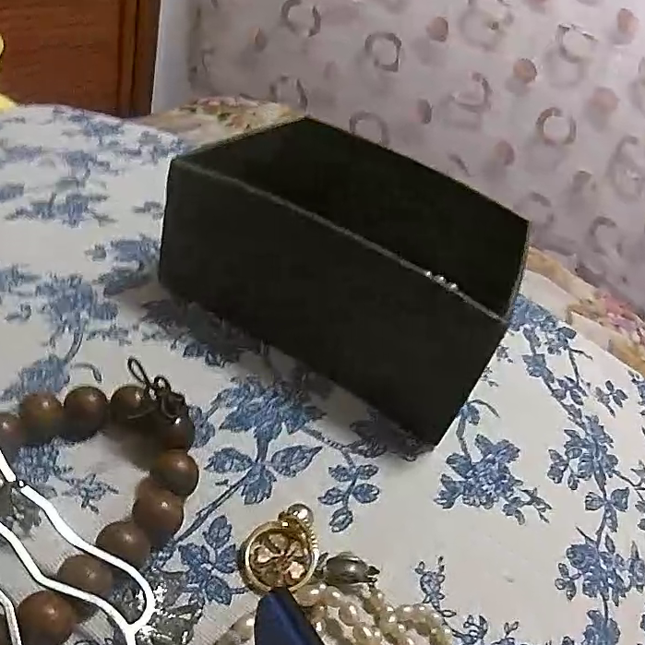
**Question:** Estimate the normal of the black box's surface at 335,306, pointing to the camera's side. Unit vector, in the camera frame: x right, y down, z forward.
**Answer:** (-0.42, 0.42, -0.81)

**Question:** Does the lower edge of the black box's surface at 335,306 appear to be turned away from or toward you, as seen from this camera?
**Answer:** away

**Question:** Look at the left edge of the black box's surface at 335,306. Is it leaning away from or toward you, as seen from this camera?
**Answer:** away

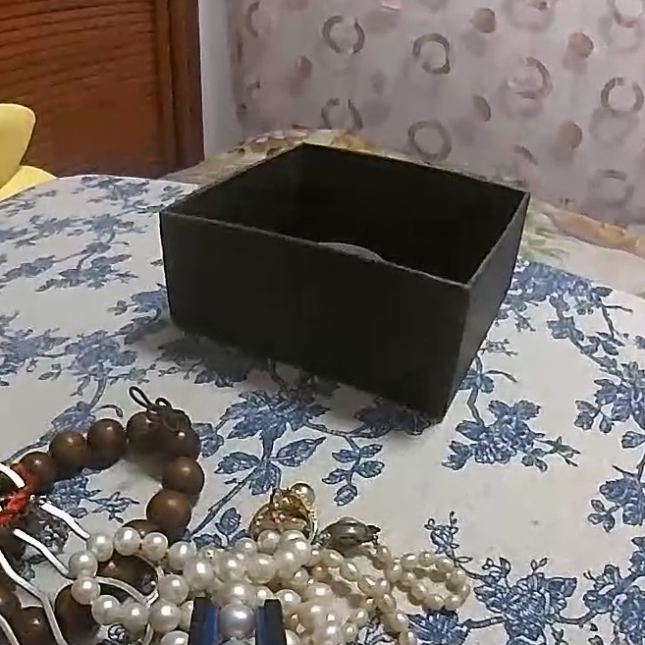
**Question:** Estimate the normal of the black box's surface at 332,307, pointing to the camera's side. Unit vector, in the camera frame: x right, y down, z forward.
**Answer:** (-0.45, 0.46, -0.76)

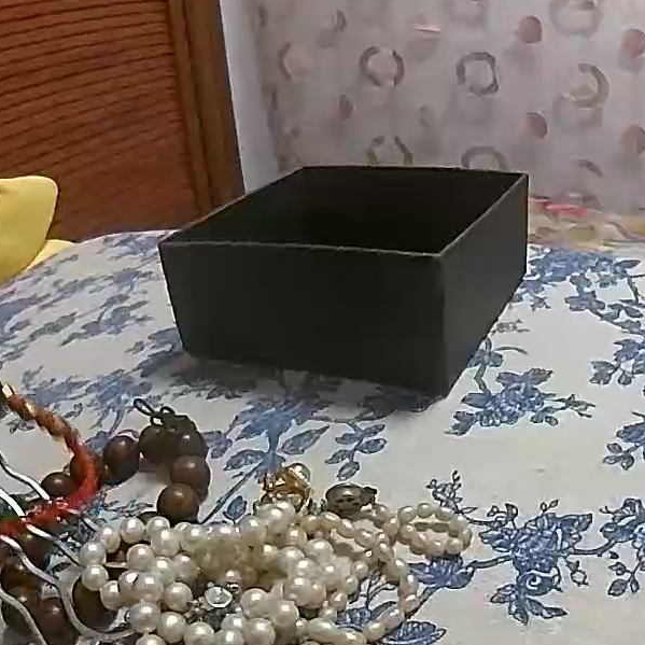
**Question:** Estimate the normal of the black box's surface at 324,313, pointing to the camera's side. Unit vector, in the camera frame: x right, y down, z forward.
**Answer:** (-0.48, 0.45, -0.75)

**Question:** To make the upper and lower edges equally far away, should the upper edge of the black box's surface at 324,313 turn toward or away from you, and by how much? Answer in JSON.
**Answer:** {"turn": "away", "degrees": 30}

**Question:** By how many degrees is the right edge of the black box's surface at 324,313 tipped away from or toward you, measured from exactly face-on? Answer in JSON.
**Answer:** {"direction": "toward", "degrees": 32}

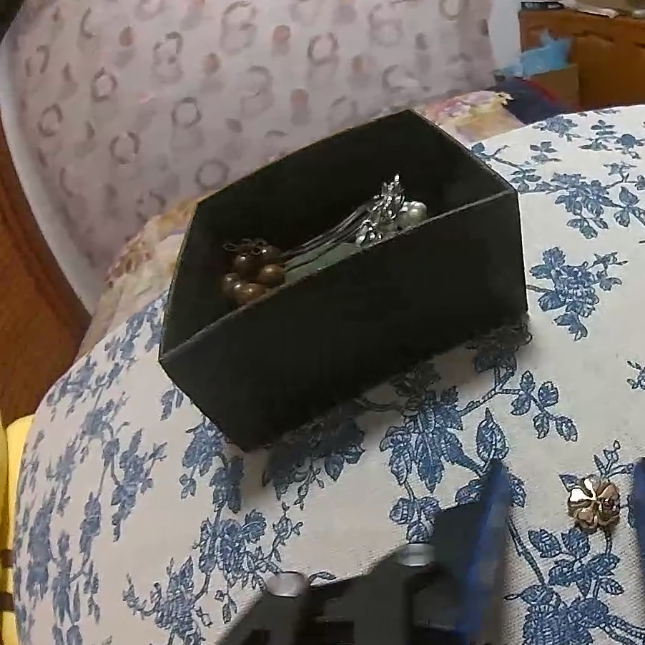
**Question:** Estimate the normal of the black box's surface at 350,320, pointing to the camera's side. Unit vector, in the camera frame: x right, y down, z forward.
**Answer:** (0.17, 0.60, -0.78)

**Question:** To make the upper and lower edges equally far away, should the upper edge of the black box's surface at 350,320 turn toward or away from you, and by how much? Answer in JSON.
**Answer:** {"turn": "away", "degrees": 38}

